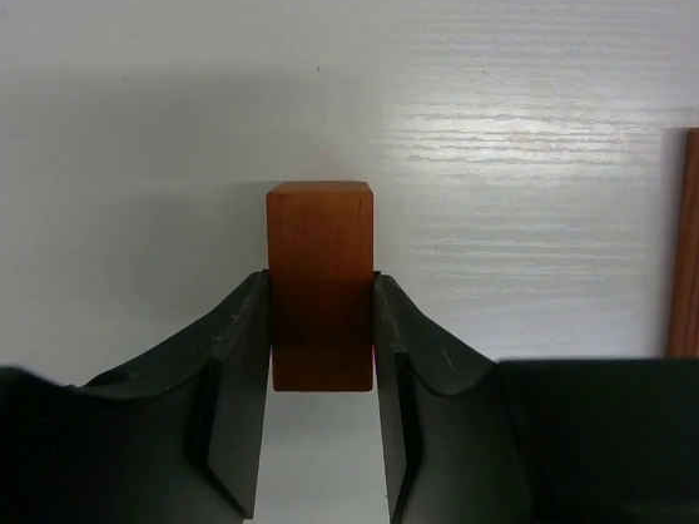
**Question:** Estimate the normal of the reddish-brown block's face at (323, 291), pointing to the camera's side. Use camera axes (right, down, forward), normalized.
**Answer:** x=0.00, y=0.26, z=-0.97

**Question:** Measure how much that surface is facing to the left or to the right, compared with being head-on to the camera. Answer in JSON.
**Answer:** {"direction": "left", "degrees": 3}

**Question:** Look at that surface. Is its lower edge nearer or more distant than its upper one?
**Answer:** more distant

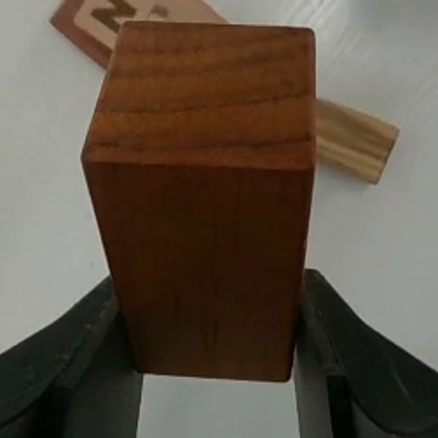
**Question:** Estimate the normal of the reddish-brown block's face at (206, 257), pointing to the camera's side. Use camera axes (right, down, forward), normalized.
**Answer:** x=-0.08, y=0.80, z=-0.59

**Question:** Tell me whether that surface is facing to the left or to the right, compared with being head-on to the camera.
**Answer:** left

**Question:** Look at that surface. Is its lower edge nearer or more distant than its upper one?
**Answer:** more distant

